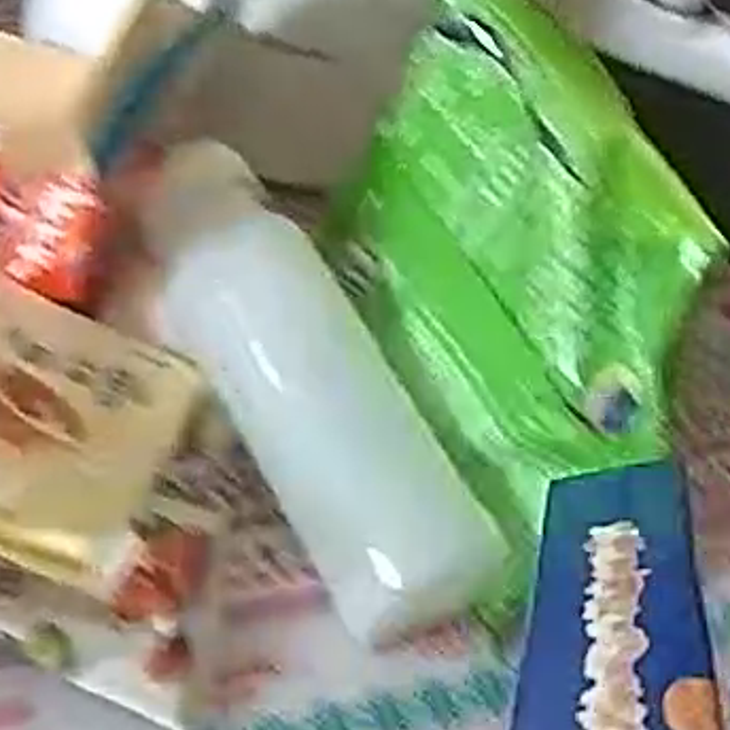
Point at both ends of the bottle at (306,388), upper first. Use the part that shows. (164,156) and (452,618)
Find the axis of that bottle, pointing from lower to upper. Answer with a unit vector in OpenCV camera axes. [-0.50, -0.76, 0.42]
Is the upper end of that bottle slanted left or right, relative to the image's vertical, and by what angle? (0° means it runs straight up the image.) 32° left.
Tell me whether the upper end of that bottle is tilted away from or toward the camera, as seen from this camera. Away.
